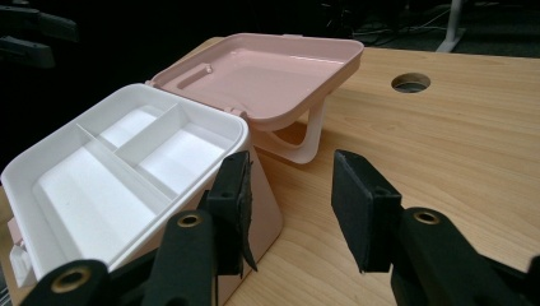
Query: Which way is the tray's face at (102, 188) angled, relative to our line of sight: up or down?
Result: Up
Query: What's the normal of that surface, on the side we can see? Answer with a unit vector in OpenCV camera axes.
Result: [-0.27, -0.67, -0.69]
